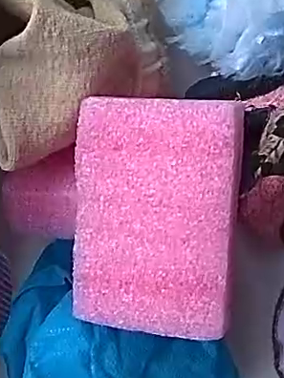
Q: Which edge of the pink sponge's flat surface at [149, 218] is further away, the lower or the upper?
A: Lower.
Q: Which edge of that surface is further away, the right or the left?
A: Left.
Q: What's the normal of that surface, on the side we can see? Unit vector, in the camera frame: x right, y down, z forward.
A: (-0.26, 0.14, -0.95)
